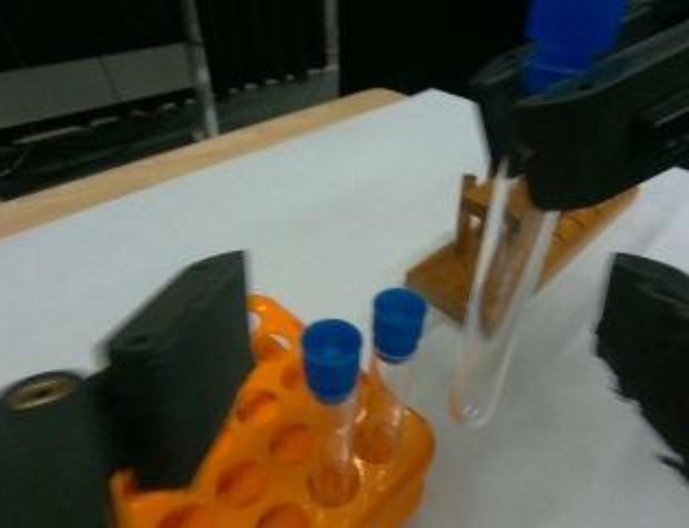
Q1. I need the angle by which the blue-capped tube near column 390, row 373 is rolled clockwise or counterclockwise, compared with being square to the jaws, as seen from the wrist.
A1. CW by 5 degrees

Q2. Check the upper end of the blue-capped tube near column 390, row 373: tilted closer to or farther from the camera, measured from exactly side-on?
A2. Closer

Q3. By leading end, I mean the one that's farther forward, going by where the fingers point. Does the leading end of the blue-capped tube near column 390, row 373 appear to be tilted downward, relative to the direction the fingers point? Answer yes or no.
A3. Yes

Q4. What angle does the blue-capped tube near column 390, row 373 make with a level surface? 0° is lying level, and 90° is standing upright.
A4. 88 degrees

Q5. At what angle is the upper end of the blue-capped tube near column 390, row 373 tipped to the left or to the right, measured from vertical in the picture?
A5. Right by 8 degrees

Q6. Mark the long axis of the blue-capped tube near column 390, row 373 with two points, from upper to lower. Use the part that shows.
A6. column 402, row 288 and column 377, row 463

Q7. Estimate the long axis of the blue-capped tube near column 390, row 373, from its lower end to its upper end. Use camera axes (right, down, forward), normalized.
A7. [0.04, -0.79, -0.61]

